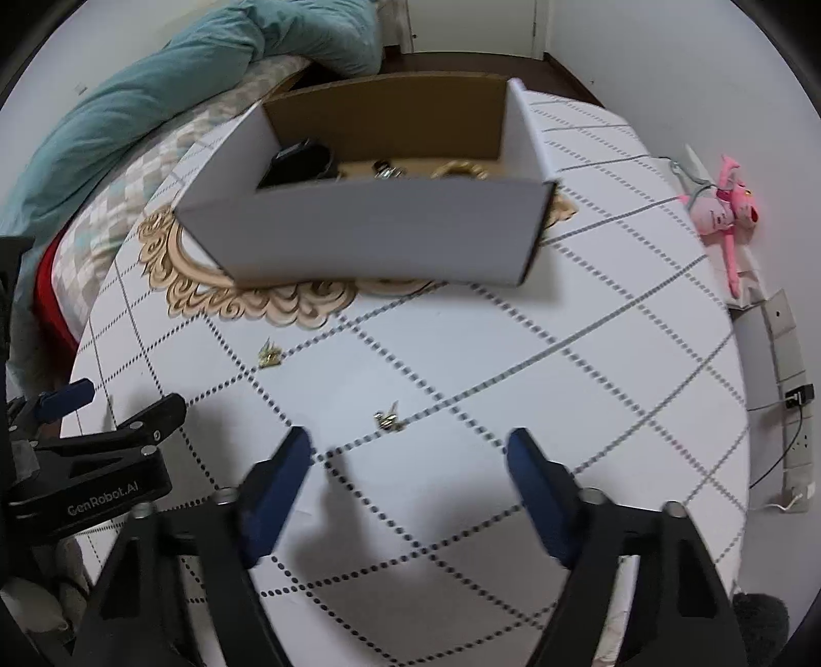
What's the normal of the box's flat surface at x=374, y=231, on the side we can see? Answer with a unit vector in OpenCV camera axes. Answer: x=-0.09, y=0.91, z=-0.40
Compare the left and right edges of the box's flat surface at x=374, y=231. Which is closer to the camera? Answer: the right edge
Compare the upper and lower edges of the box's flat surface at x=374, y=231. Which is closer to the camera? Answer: the upper edge
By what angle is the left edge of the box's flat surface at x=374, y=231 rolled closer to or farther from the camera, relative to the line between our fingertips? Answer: 5° farther from the camera
